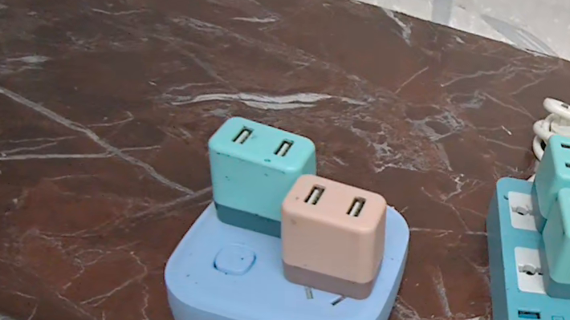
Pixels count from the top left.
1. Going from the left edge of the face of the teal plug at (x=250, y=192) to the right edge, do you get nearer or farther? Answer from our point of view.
Nearer.
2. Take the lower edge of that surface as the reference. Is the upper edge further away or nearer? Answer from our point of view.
Nearer.
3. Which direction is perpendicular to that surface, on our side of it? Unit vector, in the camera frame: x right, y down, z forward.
x=-0.44, y=0.53, z=-0.72
